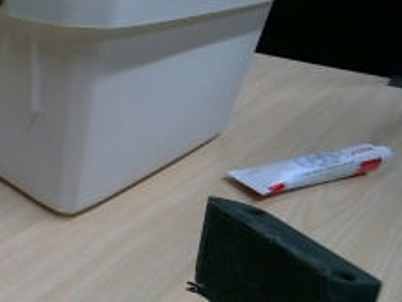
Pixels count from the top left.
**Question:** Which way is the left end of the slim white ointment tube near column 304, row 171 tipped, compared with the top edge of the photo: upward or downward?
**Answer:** downward

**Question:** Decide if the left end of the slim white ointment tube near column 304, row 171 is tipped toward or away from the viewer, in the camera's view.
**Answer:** toward the viewer

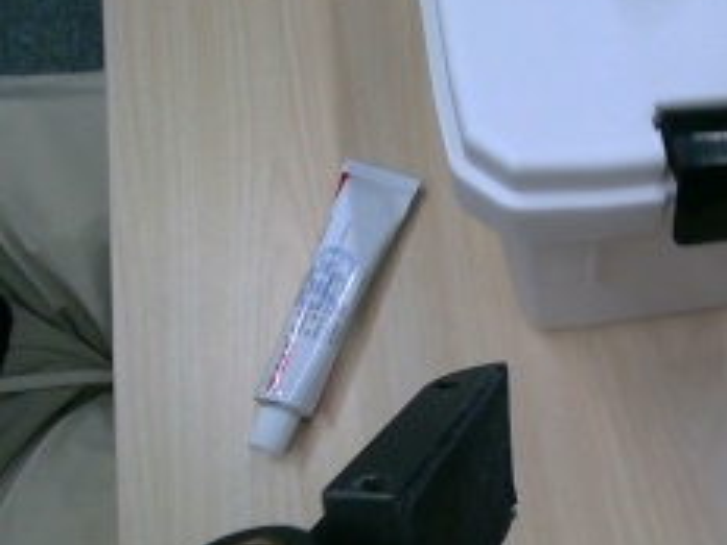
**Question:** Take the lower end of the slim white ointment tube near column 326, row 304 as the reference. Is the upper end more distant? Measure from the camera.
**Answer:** yes

